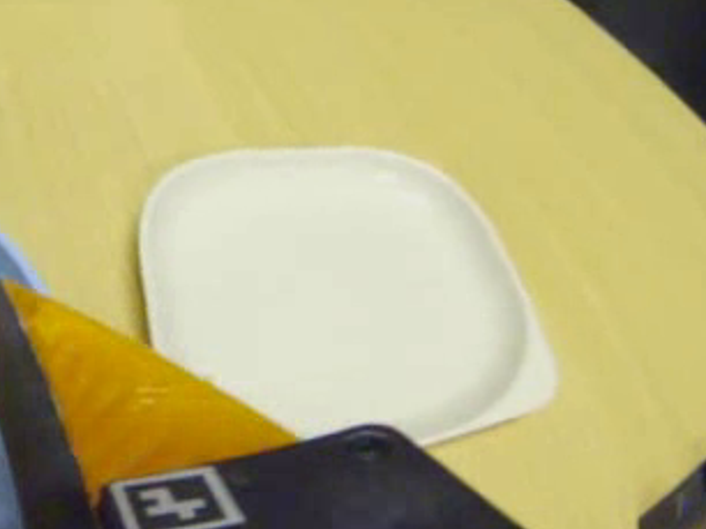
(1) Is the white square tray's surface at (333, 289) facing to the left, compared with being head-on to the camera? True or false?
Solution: False
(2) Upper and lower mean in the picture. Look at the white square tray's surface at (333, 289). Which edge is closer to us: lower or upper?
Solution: Lower
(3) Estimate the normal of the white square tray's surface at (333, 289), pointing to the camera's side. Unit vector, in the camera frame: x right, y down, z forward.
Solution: [0.44, -0.53, -0.72]
